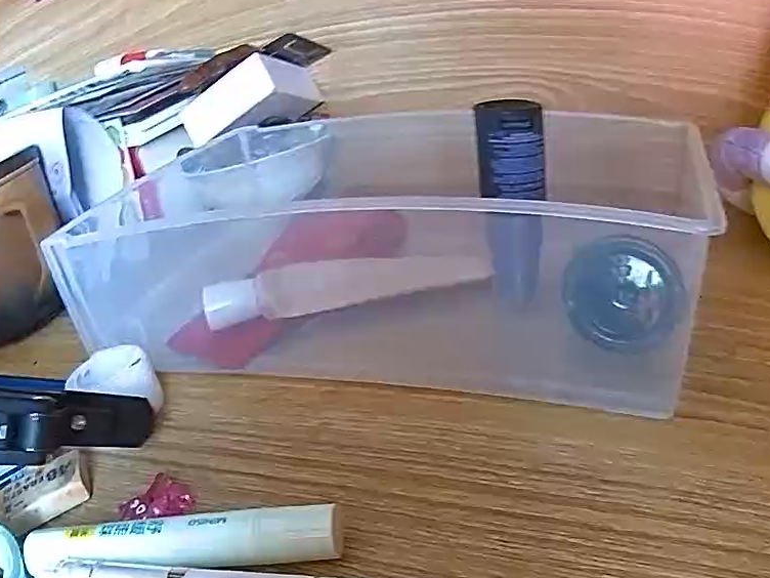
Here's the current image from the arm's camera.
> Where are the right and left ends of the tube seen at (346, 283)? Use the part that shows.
(492, 267) and (202, 309)
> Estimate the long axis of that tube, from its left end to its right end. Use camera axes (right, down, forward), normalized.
x=0.88, y=-0.10, z=-0.46
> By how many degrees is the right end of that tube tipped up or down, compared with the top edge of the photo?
up by 8 degrees
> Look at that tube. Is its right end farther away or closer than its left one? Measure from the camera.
closer
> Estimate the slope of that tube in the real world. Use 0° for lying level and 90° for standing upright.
8 degrees
